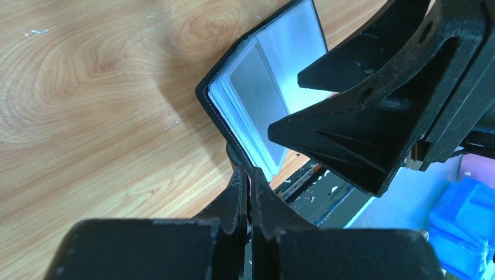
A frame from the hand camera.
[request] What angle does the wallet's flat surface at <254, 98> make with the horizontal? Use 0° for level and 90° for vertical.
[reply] 23°
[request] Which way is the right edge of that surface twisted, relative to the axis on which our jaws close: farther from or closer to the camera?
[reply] farther
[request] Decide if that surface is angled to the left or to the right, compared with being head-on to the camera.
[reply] right
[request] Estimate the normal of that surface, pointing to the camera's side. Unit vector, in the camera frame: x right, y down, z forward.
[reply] x=0.79, y=-0.04, z=-0.61
